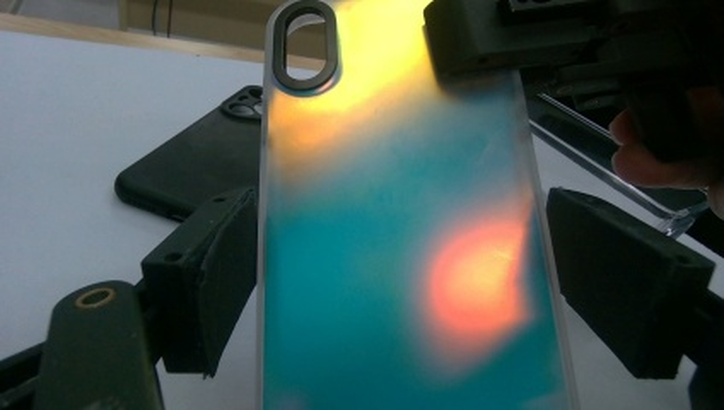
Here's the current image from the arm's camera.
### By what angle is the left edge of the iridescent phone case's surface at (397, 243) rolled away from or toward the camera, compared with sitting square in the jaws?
away from the camera by 2 degrees

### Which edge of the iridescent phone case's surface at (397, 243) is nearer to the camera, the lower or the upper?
the lower edge

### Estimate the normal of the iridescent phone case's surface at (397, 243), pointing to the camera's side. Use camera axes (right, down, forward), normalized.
[-0.04, -0.25, -0.97]

